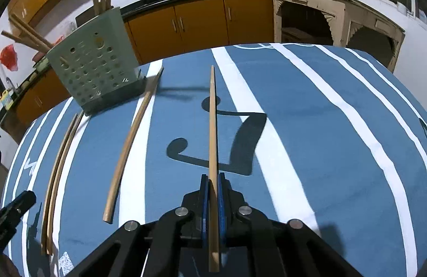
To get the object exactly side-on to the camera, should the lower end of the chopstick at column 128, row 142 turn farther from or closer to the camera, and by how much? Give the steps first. Ends: lower column 106, row 222; upper column 163, row 67
Axis, upper to lower (right, down, forward): (0.00, 0.77, -0.63)
Result: Turn it farther from the camera by 42°.
